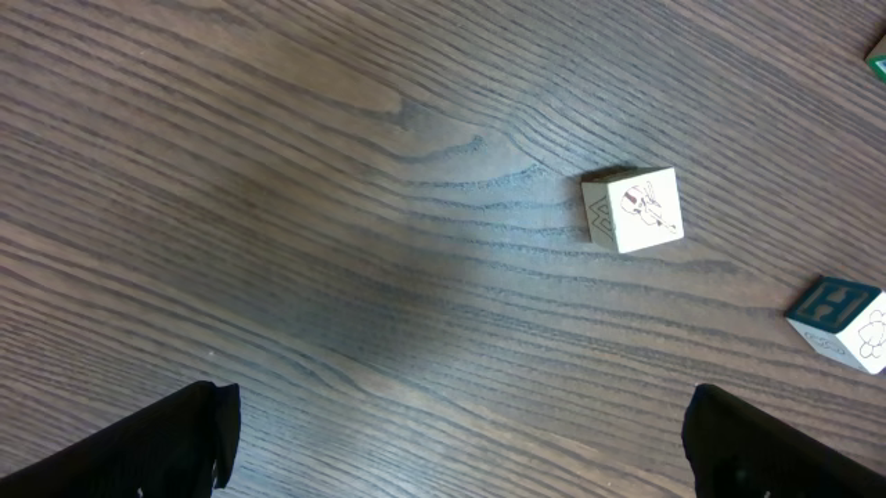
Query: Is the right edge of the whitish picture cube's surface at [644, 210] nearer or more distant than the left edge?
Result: More distant.
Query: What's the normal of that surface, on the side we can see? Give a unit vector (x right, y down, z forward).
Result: [0.07, 0.14, -0.99]
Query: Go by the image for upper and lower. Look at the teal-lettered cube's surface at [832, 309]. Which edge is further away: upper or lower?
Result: The upper edge.
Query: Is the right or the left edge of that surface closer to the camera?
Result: The right edge.
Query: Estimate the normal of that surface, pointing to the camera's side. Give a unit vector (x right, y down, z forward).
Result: [-0.69, -0.69, -0.23]
